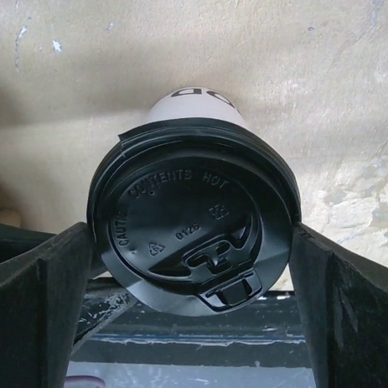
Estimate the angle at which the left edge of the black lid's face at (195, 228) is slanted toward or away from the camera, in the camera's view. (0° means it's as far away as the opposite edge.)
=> 0°.
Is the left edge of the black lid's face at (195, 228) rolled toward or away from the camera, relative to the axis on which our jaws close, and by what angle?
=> Away by 1°.
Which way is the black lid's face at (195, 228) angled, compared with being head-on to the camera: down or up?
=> Down.
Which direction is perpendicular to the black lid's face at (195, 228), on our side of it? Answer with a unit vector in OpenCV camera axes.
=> x=-0.01, y=0.43, z=-0.90
